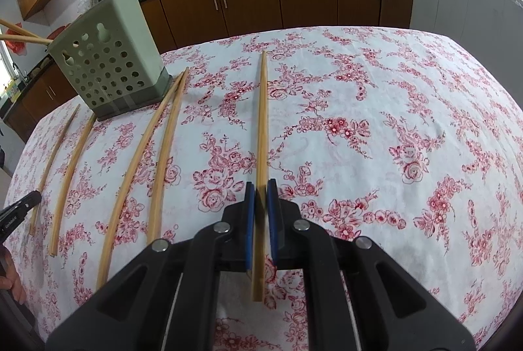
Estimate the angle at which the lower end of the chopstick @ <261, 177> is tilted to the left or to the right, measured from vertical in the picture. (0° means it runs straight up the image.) Left by 2°
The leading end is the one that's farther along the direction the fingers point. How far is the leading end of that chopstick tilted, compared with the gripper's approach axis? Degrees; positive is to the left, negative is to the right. -2
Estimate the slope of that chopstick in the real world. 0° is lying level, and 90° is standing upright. 0°
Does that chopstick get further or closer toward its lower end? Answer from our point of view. Closer
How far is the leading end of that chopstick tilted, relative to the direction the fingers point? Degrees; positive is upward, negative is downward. 36
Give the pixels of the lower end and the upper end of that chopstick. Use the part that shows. <257, 301> and <264, 50>
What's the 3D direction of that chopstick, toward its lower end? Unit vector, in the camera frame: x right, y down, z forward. [-0.02, 0.87, -0.49]
